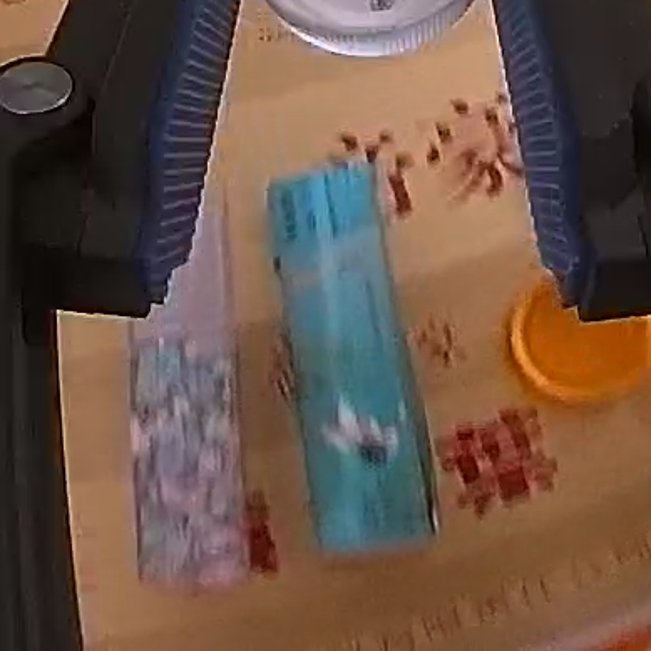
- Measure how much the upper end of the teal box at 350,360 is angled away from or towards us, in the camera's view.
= 3° away
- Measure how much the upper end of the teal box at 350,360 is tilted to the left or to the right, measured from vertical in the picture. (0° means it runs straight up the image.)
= 11° left
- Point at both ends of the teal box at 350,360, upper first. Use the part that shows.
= 315,165 and 388,551
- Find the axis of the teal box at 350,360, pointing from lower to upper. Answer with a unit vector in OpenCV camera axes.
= [-0.15, -0.98, 0.09]
